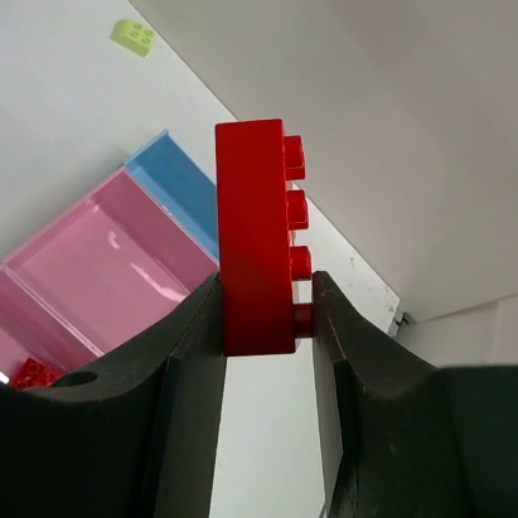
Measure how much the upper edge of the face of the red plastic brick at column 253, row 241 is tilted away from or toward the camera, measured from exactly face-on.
2 degrees away.
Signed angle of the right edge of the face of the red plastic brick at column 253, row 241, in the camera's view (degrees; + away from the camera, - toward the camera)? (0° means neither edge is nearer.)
-6
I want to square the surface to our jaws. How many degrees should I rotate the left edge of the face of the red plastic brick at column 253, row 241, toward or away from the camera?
Turn it 2 degrees toward the camera.
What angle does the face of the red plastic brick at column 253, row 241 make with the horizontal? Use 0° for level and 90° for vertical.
46 degrees.
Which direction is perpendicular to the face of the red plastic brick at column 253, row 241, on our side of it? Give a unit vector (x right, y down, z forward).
x=-0.09, y=0.01, z=-1.00
